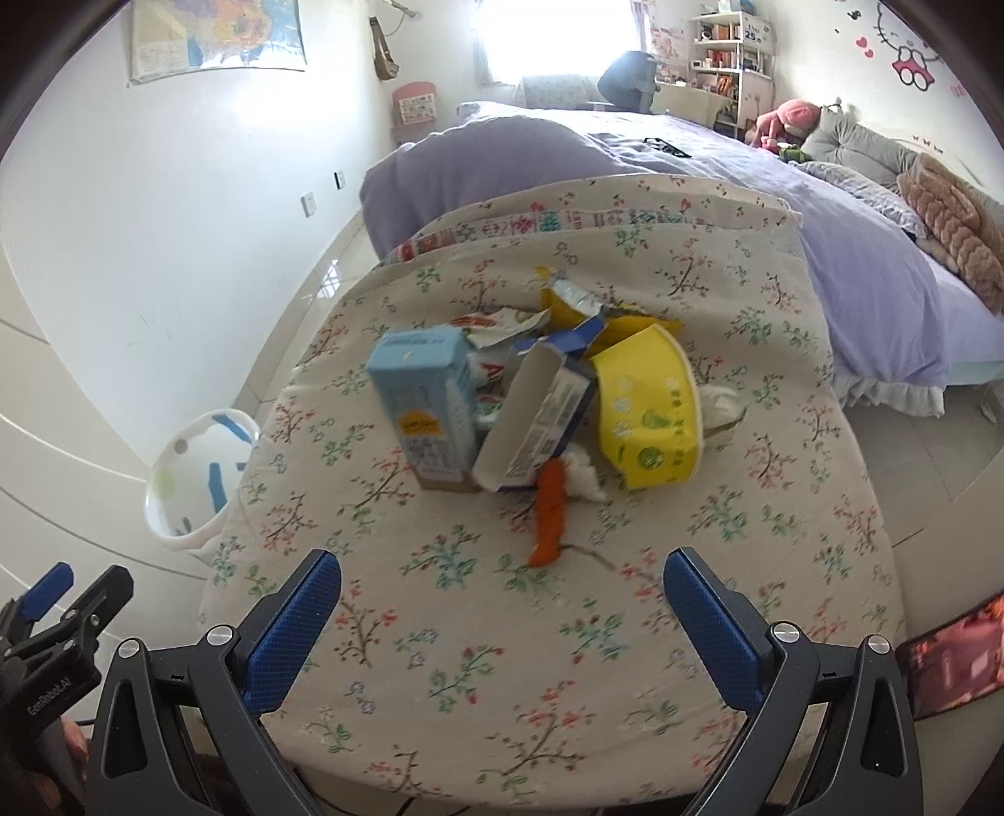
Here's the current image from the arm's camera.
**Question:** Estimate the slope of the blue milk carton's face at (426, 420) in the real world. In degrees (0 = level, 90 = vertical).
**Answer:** 88°.

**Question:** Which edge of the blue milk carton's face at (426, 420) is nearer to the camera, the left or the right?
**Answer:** The right edge.

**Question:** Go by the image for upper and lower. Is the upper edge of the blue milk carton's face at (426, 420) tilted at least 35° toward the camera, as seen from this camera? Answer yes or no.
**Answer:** Yes.

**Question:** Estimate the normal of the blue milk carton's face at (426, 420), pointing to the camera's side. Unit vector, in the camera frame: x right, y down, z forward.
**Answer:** [-0.11, 0.72, -0.68]

